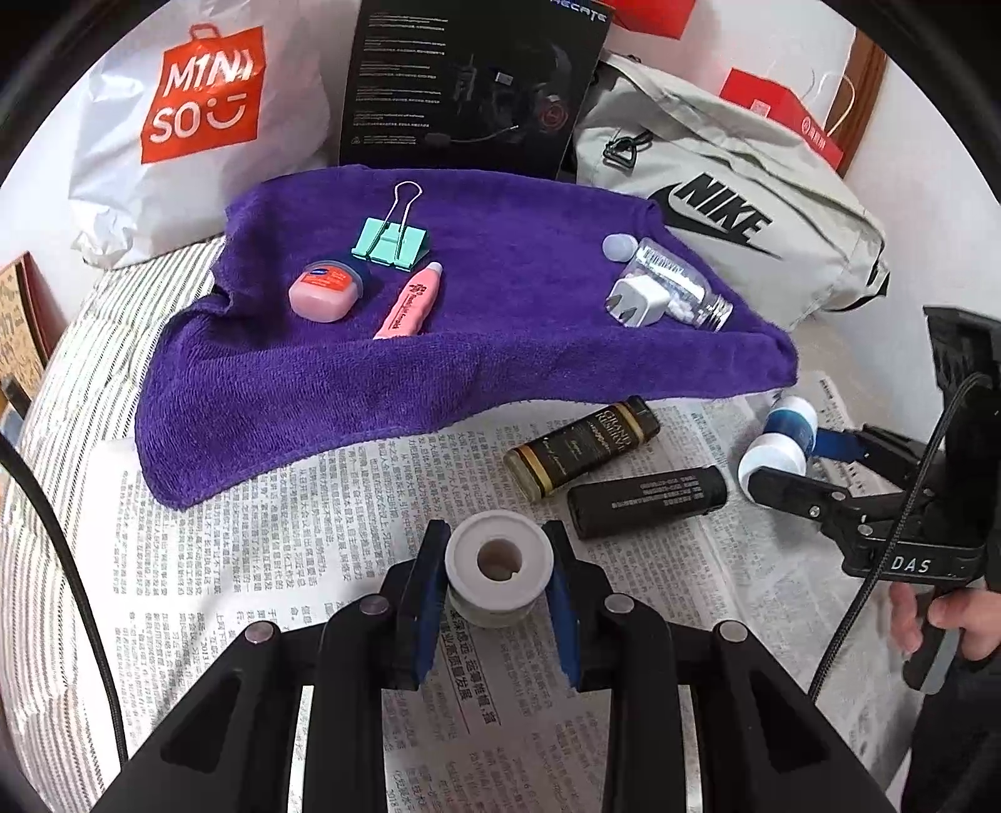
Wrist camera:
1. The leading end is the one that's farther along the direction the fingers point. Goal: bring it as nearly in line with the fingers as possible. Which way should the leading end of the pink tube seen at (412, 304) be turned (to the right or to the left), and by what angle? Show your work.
Ends: upper (439, 264); lower (385, 346)
Axis, lower to upper (right, down, forward): [0.18, -0.72, 0.67]
Fingers: [-0.03, -0.19, 0.98]
Result: Turn it to the left by 14 degrees.
